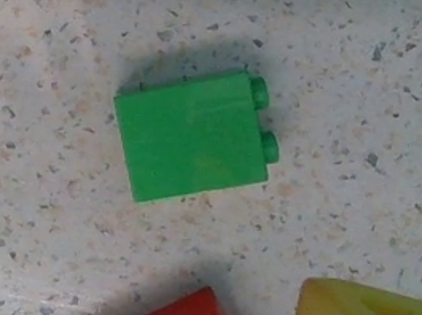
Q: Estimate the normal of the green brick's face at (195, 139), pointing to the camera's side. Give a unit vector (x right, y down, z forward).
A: x=0.11, y=0.19, z=-0.97
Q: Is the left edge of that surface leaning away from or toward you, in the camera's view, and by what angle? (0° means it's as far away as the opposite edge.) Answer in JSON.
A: {"direction": "toward", "degrees": 5}
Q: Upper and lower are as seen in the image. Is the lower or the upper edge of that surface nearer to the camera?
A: the upper edge
